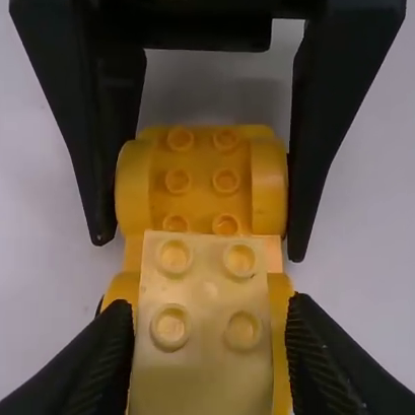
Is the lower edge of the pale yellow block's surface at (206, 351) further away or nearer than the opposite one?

nearer

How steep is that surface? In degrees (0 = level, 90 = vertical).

10°

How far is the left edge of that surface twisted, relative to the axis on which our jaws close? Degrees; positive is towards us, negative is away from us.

2

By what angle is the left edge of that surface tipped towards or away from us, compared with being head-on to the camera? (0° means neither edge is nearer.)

1° towards

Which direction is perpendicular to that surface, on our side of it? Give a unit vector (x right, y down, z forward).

(0.02, -0.49, -0.87)

